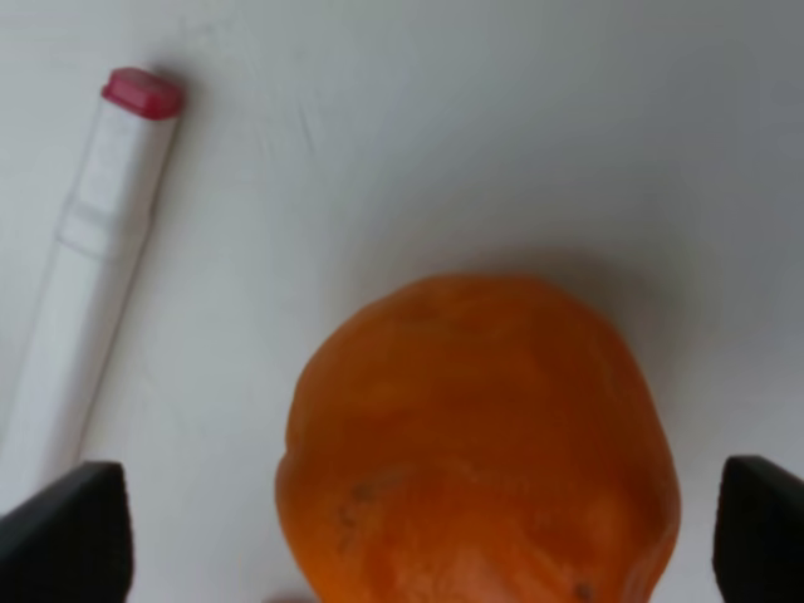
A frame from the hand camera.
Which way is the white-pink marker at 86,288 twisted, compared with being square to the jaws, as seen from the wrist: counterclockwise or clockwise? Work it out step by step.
Ends: lower 18,514; upper 149,73
Axis, upper to lower (right, down, forward): [-0.40, 0.84, 0.36]
Fingers: [-0.03, -0.38, 0.92]
Result: clockwise
